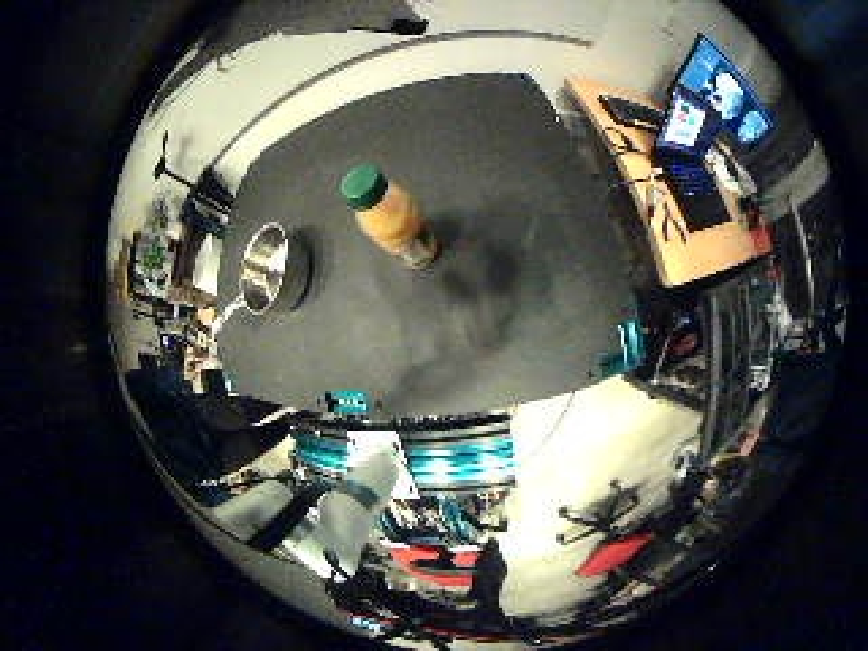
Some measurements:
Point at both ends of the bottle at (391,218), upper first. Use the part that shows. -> (349,171) and (431,262)
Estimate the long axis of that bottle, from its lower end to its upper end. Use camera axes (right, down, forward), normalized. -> x=-0.35, y=-0.10, z=-0.93
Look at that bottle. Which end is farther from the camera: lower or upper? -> Lower
